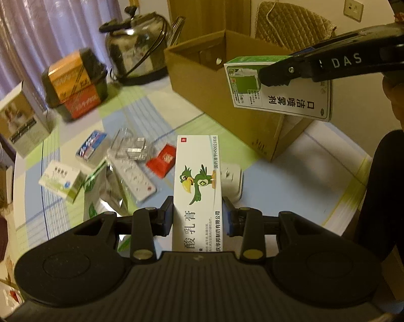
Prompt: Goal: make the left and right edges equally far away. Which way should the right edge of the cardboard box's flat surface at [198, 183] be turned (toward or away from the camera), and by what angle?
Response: turn it away from the camera by 3°

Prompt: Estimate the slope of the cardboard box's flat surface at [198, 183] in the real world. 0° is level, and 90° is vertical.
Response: 9°

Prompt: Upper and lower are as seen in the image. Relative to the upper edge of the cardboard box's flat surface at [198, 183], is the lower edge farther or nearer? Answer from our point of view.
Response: nearer

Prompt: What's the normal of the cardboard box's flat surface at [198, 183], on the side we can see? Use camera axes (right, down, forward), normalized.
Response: (-0.03, -0.44, -0.90)

